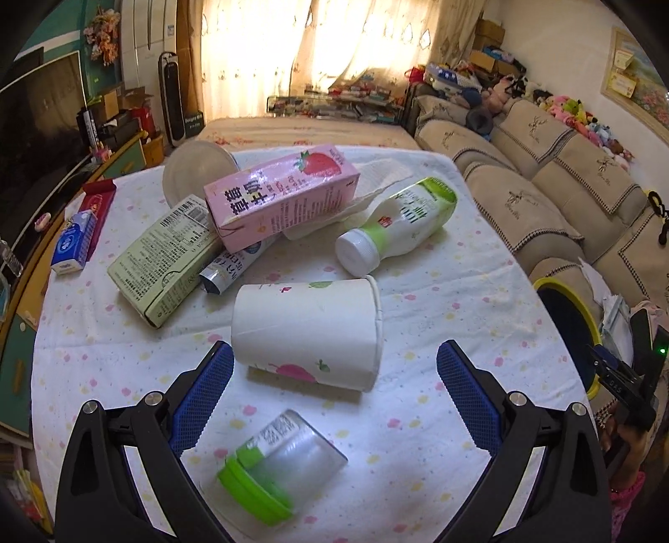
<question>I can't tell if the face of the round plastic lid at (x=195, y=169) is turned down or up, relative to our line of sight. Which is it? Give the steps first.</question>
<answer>Normal (right, down, forward): x=0.00, y=0.60, z=-0.80
Result: Down.</answer>
